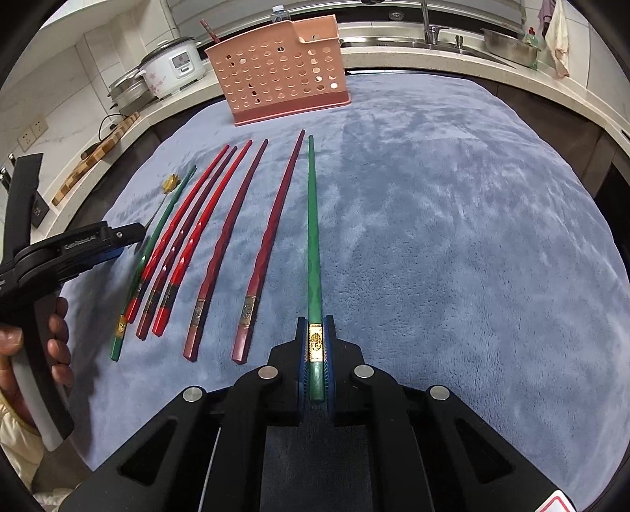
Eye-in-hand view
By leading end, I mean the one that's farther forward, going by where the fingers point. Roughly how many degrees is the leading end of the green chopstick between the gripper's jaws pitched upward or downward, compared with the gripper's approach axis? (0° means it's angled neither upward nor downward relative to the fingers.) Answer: 38° up.
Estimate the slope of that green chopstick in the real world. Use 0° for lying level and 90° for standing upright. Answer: 4°.
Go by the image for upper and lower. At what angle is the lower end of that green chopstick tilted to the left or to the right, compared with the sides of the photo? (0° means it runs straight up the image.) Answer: 1° right.
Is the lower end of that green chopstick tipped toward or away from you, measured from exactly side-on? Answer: Toward.
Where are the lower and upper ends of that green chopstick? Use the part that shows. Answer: <317, 401> and <311, 135>
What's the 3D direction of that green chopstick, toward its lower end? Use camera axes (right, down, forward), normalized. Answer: (0.02, 0.77, -0.64)
